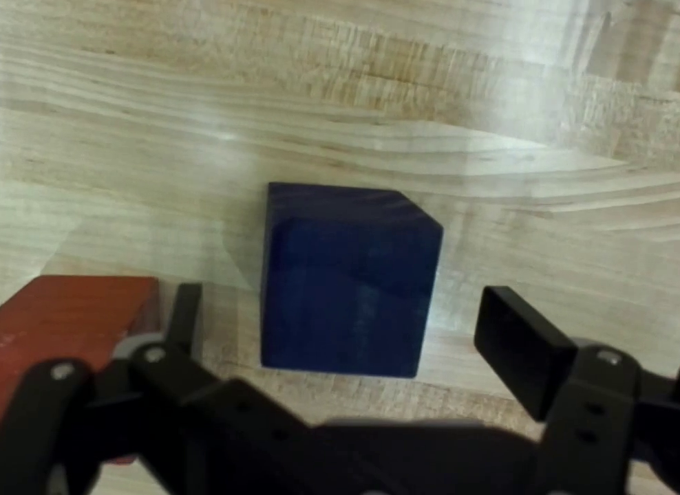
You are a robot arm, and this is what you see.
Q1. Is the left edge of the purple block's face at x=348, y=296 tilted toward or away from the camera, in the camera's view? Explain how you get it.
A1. Normal (right, down, forward): [0.12, 0.30, -0.95]
Result: Toward.

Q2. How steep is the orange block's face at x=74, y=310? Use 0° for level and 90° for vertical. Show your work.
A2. Normal (right, down, forward): [0.08, -0.96, -0.28]
Up: [0.13, 0.31, -0.94]
Result: 89°.

